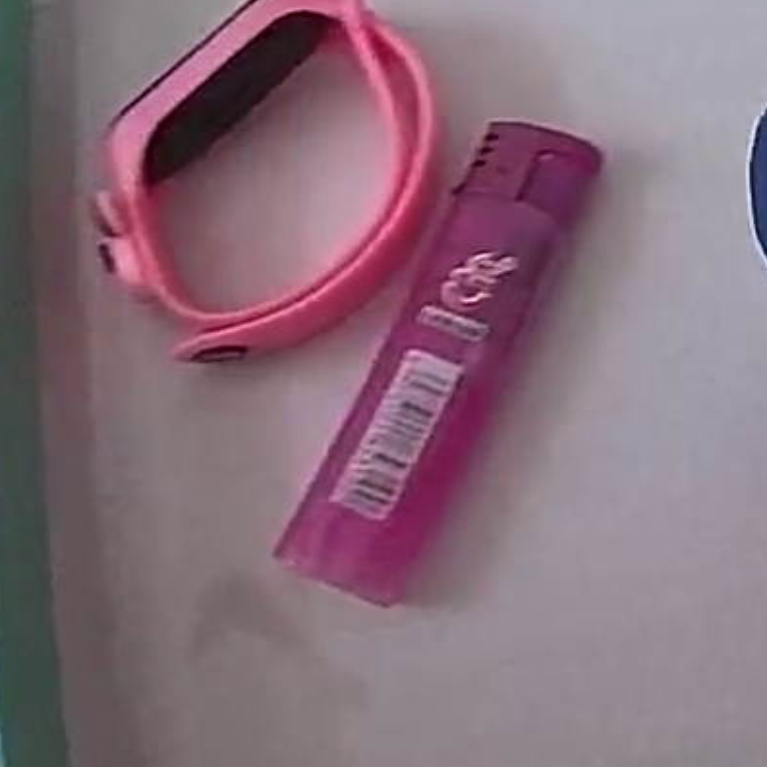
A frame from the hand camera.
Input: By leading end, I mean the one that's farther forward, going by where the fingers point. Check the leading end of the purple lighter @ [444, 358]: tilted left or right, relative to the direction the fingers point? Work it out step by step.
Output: Ends: upper [547, 124]; lower [331, 586]
Axis, lower to upper (right, down, forward): [0.41, -0.90, 0.14]
Fingers: [-0.06, -0.70, 0.71]
Result: Right
